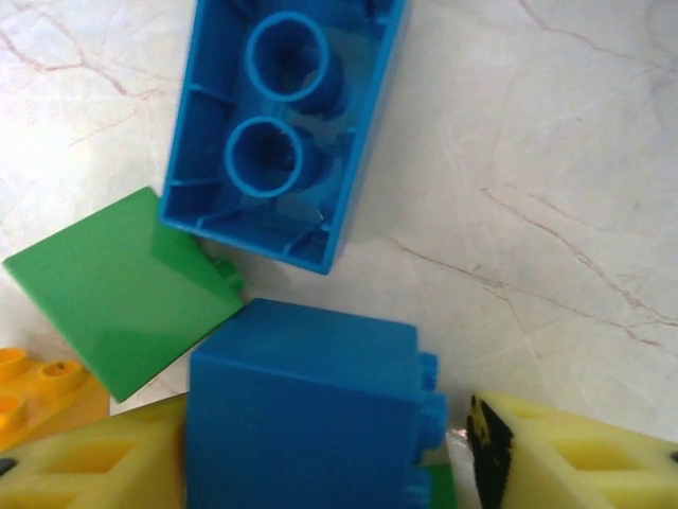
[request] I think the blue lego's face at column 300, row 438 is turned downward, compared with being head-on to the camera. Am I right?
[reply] Yes
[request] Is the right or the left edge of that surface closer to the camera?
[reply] Right
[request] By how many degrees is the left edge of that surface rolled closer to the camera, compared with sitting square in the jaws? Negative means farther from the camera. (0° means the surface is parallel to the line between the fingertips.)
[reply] -6
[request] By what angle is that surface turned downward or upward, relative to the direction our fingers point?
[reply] 14 deg up
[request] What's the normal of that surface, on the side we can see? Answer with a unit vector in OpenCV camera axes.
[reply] (-0.10, 0.20, -0.97)
